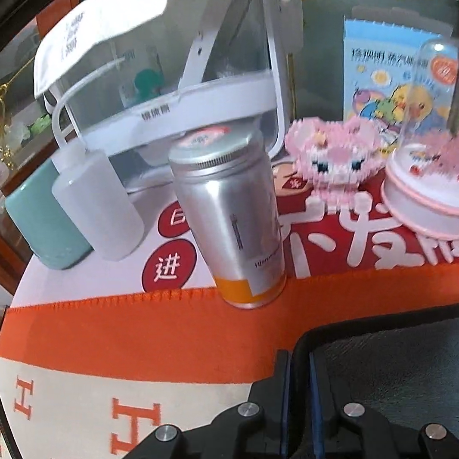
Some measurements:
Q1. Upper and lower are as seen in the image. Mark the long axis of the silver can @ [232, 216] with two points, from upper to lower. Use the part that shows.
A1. [206, 127] and [262, 305]

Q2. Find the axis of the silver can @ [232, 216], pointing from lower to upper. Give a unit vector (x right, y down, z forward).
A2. (-0.28, -0.80, -0.54)

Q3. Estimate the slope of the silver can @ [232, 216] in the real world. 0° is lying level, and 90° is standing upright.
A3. 81°

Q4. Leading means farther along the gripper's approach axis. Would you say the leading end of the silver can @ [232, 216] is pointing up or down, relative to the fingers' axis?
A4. Down

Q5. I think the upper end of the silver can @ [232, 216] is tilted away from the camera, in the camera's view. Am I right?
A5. Nope

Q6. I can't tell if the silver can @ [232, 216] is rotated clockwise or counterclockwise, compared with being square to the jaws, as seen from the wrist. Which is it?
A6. Counterclockwise

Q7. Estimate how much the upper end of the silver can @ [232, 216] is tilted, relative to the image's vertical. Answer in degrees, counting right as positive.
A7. -17

